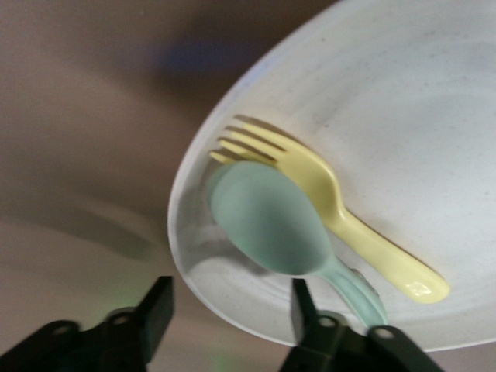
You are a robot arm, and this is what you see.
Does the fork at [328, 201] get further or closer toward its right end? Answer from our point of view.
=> further
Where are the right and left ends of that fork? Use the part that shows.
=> [434, 307] and [239, 112]
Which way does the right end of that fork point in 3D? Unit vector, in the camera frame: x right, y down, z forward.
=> (0.68, 0.58, 0.45)
